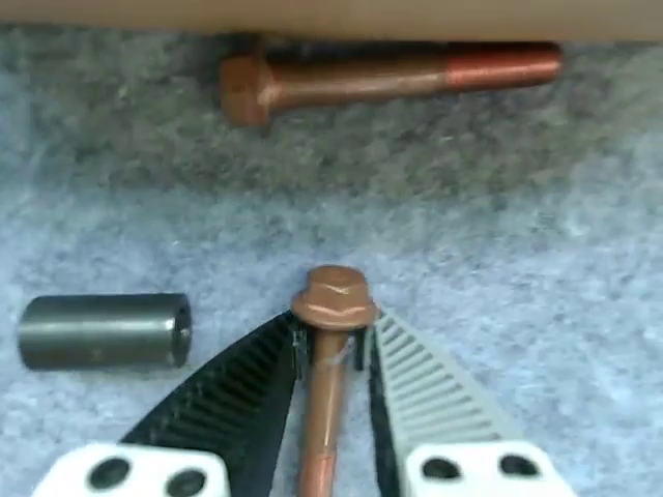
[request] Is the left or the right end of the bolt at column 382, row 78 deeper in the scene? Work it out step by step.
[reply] Ends: right column 561, row 61; left column 220, row 93
Axis, left to right (right, down, forward): [0.98, -0.14, 0.13]
Result: Right.
